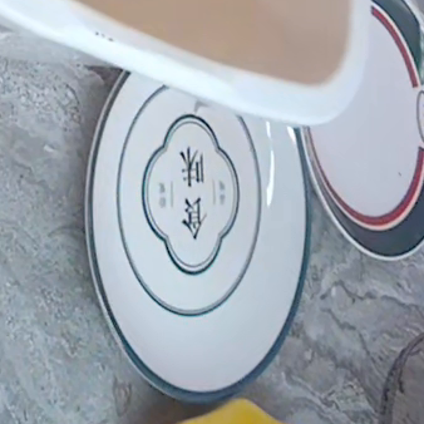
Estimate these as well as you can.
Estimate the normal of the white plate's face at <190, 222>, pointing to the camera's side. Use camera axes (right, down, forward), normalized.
[0.74, 0.05, -0.68]
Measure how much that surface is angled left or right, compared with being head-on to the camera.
Right by 46 degrees
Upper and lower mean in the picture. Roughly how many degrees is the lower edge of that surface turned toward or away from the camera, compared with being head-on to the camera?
Away by 5 degrees
